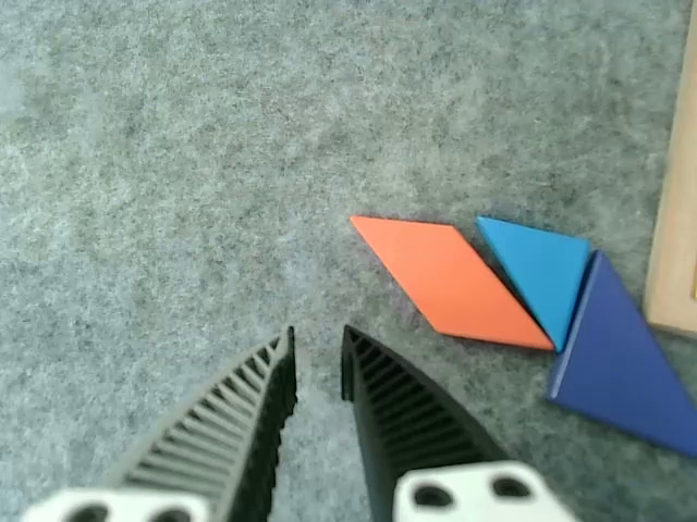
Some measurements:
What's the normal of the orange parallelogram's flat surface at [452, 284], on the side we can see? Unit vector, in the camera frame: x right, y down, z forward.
(-0.22, -0.11, -0.97)
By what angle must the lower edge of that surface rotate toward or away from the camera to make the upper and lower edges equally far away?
Turn it 4 degrees away from the camera
